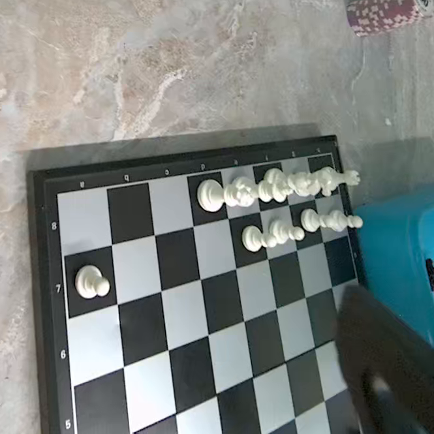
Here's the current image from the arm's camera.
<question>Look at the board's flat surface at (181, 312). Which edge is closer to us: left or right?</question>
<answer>left</answer>
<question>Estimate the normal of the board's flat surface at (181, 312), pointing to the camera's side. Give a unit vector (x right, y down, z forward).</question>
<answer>(0.63, 0.01, -0.77)</answer>
